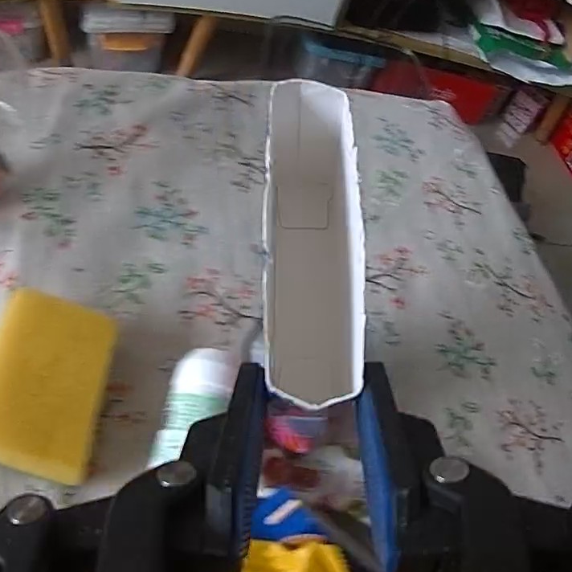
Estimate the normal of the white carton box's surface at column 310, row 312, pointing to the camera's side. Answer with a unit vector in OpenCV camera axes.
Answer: (-0.09, -0.39, -0.92)
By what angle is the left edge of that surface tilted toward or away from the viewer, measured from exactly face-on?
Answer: Away by 3 deg
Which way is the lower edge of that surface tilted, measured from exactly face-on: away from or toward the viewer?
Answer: Toward
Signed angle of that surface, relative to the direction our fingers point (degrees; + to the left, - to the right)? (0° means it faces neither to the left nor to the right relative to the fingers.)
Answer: 5
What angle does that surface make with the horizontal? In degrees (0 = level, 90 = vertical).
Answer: 22 deg
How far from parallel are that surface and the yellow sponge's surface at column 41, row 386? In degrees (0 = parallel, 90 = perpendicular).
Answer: 30 deg
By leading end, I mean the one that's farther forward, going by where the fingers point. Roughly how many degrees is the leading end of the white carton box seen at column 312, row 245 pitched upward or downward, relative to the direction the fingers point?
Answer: Up by 51 deg
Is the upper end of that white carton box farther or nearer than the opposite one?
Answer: Farther
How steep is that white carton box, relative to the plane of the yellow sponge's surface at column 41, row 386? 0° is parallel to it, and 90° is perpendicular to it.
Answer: 13 deg
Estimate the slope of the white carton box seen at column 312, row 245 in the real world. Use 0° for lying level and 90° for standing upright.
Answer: 12 deg
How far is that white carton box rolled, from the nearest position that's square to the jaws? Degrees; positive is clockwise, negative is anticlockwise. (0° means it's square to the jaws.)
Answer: 1
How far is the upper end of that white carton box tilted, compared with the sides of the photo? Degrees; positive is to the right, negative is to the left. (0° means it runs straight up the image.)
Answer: 1
